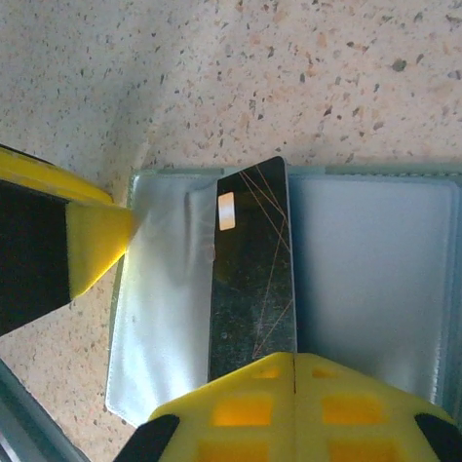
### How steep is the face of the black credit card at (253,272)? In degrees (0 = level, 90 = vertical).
5°.

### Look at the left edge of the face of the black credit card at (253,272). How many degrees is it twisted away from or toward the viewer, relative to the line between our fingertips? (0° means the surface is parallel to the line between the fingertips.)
39° away from the viewer.

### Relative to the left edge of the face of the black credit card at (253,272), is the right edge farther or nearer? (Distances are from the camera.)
Nearer.

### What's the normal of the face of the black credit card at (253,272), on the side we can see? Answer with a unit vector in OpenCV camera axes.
x=-0.75, y=-0.06, z=-0.65

